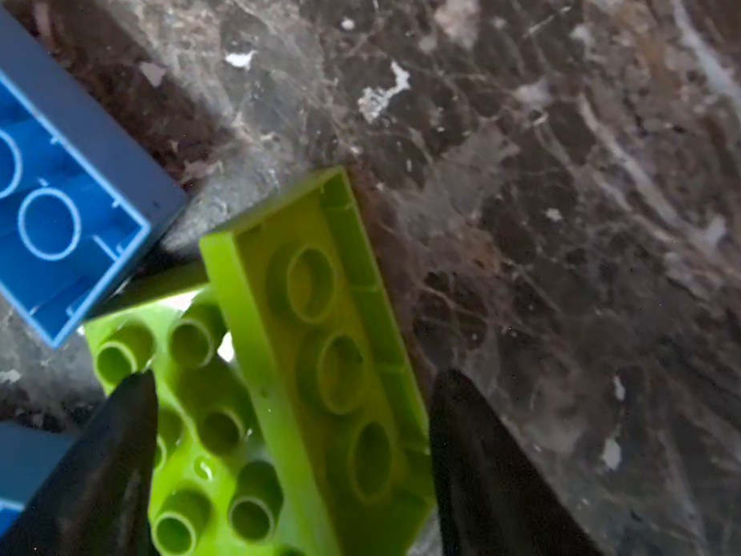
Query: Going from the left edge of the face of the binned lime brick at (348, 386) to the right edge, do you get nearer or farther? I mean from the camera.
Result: Farther
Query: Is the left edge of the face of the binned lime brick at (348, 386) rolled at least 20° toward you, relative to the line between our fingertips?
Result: Yes
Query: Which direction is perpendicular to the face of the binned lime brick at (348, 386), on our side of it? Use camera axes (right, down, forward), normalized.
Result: [0.74, -0.02, -0.67]
